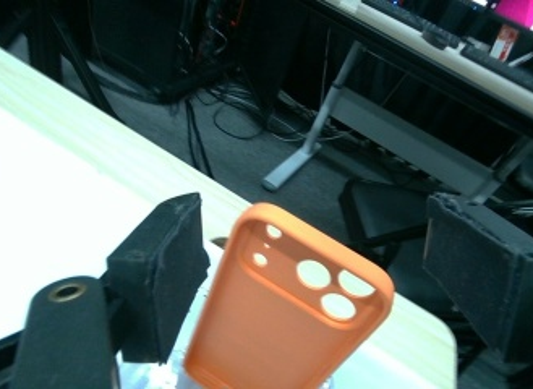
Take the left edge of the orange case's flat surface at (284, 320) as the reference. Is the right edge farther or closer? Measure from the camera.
Closer

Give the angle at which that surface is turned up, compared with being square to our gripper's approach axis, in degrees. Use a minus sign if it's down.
-9

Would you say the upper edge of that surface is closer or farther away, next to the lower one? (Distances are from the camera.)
Closer

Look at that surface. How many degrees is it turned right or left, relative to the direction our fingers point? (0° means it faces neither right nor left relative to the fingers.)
Left by 20 degrees

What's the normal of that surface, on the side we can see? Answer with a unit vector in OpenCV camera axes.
x=-0.38, y=0.42, z=-0.82

